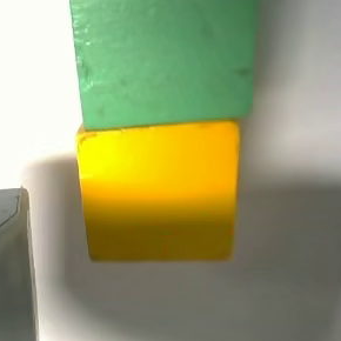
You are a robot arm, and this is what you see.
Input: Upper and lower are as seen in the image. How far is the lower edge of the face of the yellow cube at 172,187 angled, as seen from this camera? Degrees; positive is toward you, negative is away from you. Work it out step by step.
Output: Normal (right, down, forward): x=0.03, y=0.29, z=-0.96
Result: -19
